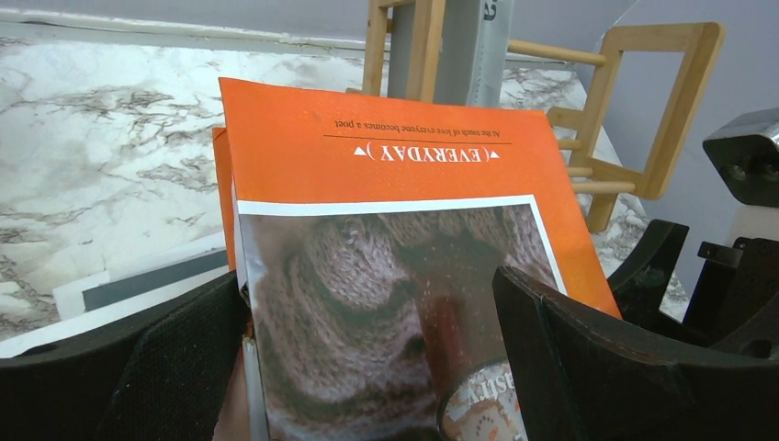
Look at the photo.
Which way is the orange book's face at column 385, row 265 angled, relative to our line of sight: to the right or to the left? right
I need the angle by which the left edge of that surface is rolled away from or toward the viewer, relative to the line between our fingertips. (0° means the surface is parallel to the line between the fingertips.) toward by 26°
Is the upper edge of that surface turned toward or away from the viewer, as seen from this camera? away
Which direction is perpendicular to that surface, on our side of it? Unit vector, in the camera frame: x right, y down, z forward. [0.44, -0.35, -0.82]
